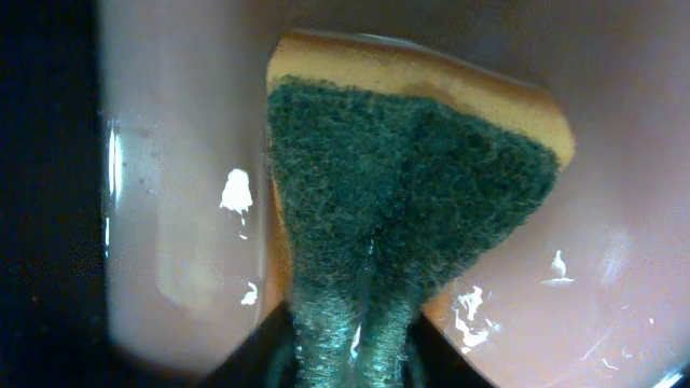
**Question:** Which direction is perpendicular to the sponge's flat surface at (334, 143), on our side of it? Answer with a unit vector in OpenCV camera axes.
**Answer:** x=-0.10, y=0.40, z=-0.91

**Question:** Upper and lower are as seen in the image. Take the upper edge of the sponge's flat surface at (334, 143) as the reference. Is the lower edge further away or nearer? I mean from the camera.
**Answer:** Further away

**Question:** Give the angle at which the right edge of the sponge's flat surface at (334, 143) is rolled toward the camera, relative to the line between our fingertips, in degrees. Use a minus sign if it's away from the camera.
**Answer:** 5

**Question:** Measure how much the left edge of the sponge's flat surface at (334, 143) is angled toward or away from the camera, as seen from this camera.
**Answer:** Away from the camera by 8 degrees

